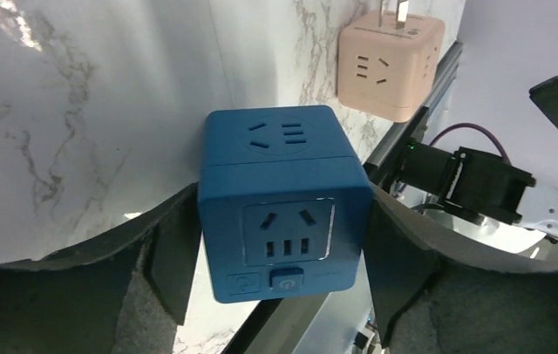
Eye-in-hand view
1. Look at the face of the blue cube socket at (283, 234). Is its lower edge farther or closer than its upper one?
farther
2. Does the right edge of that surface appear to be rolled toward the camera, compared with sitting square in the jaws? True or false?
false
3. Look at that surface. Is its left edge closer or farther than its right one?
closer
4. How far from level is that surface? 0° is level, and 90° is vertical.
44 deg
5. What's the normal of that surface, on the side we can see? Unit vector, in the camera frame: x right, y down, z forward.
[0.15, 0.61, -0.78]
